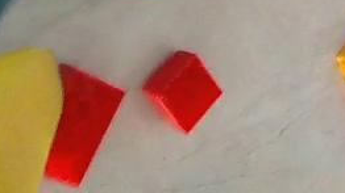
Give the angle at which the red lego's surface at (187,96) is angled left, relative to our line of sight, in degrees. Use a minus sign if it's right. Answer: -34
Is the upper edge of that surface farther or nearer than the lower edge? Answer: nearer
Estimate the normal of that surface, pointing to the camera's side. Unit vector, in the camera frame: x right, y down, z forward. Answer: x=0.51, y=0.24, z=-0.82
